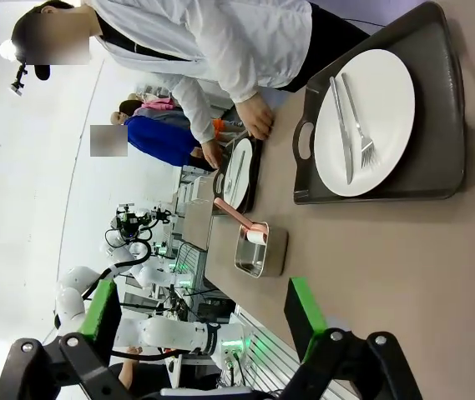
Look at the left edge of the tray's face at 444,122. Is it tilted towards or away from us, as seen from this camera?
away from us
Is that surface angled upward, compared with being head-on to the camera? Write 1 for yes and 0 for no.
1
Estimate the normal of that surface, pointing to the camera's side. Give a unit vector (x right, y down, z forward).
(-0.91, -0.18, -0.38)
